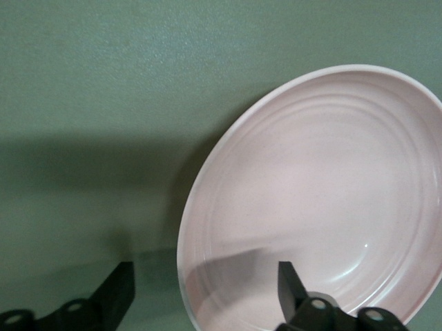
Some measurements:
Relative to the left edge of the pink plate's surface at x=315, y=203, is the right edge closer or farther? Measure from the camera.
farther
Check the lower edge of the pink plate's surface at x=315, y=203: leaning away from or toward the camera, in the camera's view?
away
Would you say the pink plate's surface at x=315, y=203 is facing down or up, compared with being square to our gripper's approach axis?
down
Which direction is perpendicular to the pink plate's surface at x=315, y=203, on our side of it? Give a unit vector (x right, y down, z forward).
x=0.26, y=0.21, z=-0.94
